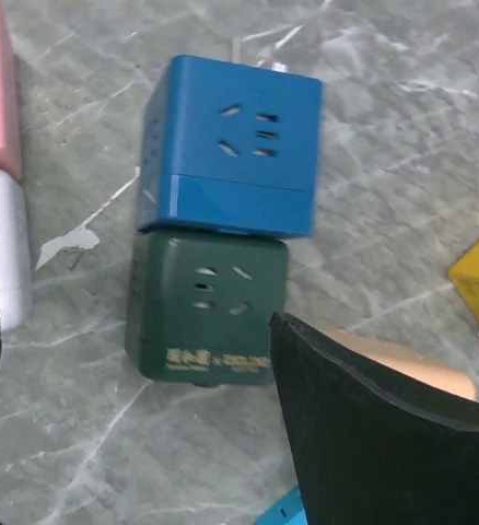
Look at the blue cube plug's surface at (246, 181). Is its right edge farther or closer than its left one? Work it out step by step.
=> Normal (right, down, forward): [0.34, 0.00, -0.94]
Result: farther
